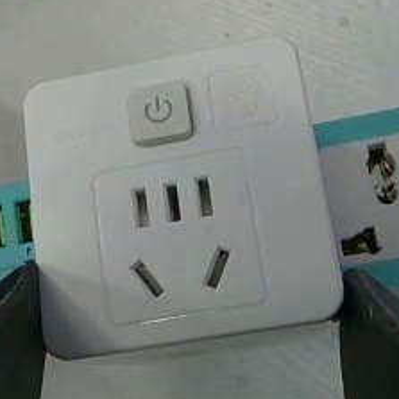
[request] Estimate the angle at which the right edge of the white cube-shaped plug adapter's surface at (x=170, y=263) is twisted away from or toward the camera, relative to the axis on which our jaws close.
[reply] toward by 7°
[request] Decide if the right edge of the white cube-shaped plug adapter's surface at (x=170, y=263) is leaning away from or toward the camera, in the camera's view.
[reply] toward
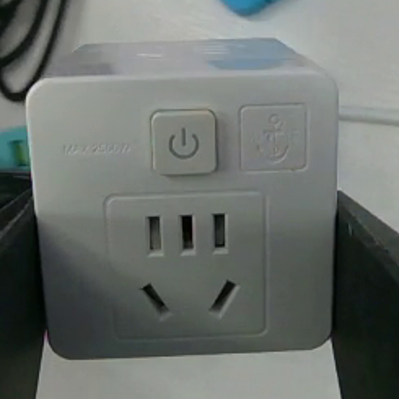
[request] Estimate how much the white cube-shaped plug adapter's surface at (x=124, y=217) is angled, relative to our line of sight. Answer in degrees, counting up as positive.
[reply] -19
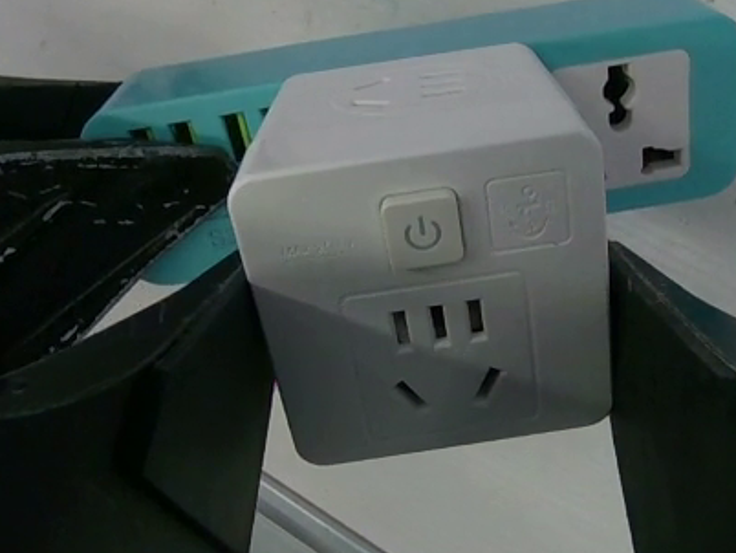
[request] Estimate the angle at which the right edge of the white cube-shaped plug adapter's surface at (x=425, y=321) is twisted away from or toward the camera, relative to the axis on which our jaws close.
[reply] away by 2°
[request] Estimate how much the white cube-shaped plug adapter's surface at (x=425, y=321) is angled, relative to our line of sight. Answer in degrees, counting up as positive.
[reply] -29
